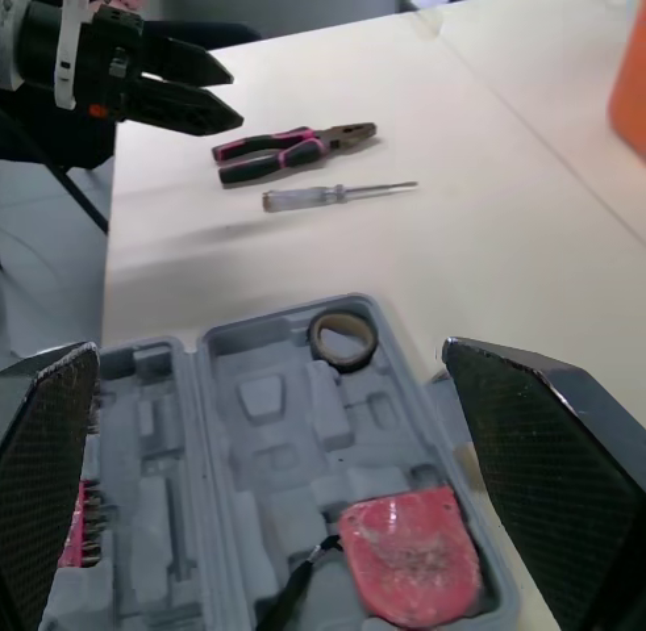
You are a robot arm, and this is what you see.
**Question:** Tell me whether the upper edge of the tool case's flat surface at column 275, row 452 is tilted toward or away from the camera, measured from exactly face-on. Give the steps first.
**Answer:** Normal (right, down, forward): [-0.04, -0.66, -0.75]
Result: Away

